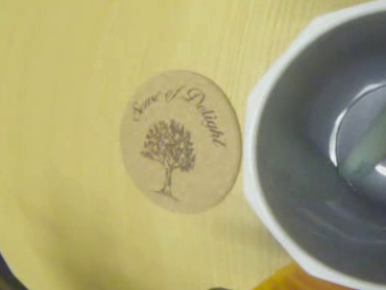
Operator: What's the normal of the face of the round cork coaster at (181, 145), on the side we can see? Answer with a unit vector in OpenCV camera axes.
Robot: [-0.56, 0.00, -0.83]
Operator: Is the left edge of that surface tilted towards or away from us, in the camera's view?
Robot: away from us
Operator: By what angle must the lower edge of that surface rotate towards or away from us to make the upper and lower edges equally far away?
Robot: 0°
